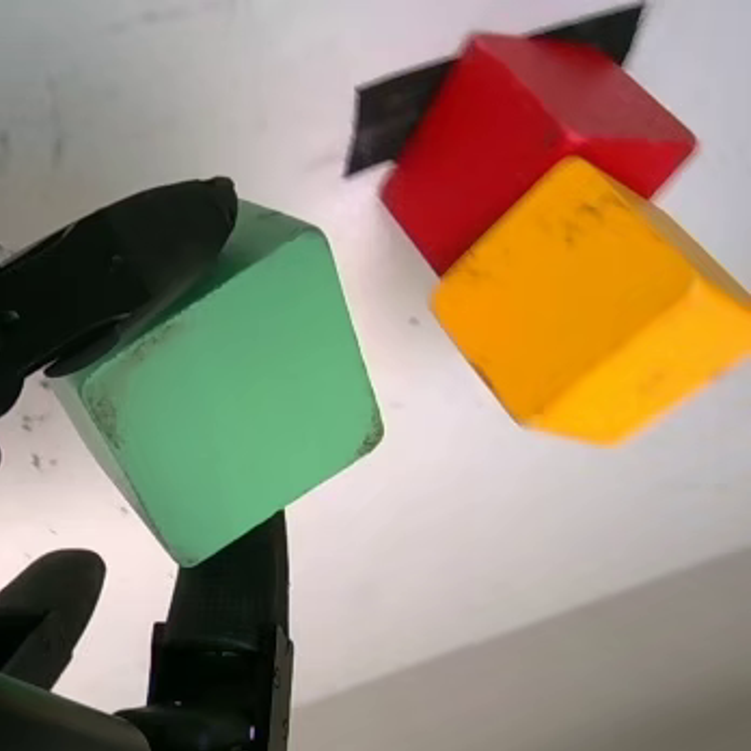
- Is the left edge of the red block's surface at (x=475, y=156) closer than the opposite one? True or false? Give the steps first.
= Normal (right, down, forward): (-0.79, 0.04, -0.61)
Result: False
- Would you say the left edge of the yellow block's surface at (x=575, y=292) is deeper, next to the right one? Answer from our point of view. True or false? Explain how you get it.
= Normal (right, down, forward): (-0.57, -0.13, -0.81)
Result: True
